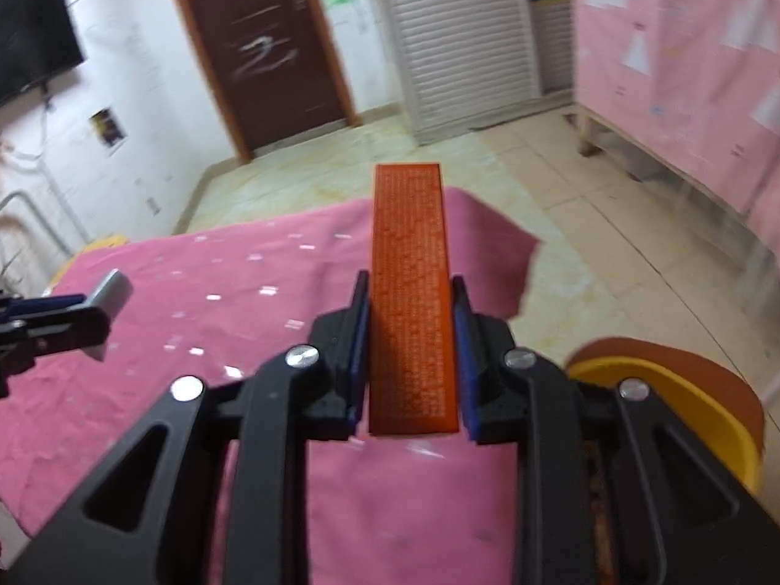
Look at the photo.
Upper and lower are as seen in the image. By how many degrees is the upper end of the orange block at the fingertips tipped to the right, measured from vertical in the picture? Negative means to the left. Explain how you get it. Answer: Ends: upper x=409, y=163; lower x=411, y=436
Result: 0
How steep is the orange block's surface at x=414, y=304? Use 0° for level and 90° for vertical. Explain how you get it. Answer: Normal (right, down, forward): x=-0.03, y=-0.37, z=-0.93
Up: x=-0.24, y=-0.66, z=-0.71
Result: 24 degrees.
